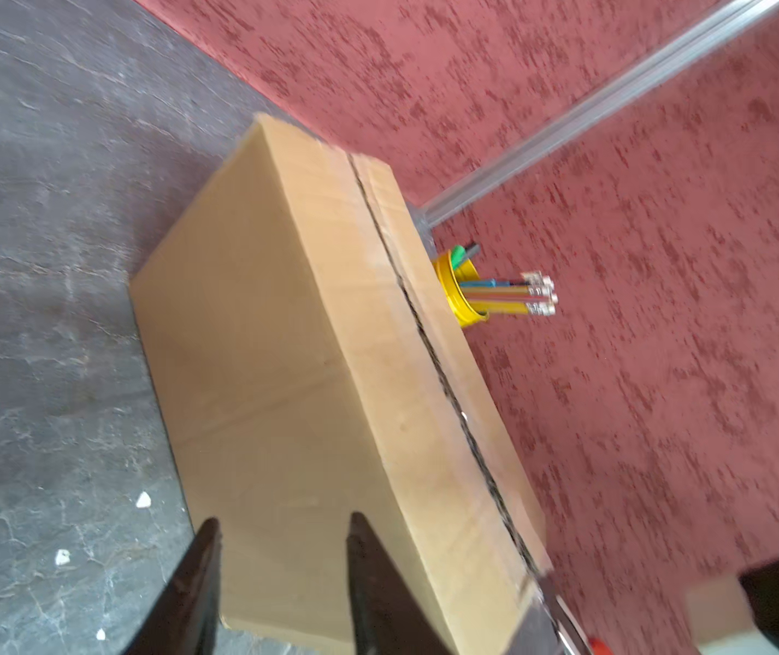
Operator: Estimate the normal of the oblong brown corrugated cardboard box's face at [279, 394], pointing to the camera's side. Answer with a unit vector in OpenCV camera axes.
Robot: (-0.48, 0.10, -0.87)
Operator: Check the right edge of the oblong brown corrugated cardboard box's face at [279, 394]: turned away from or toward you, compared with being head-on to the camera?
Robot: toward me
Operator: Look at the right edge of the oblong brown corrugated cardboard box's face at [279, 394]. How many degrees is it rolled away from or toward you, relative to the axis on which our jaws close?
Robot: toward me by 45°
